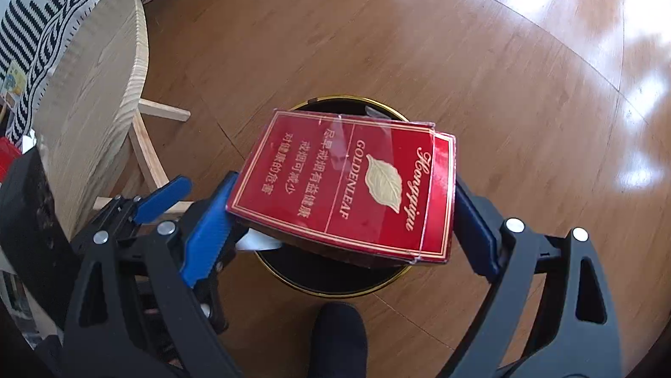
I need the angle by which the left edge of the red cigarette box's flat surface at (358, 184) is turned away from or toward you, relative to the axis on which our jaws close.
4 degrees away
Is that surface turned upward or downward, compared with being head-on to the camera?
Up
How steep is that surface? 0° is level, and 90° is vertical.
22 degrees
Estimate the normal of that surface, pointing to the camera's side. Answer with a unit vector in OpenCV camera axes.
x=-0.09, y=-0.44, z=-0.89
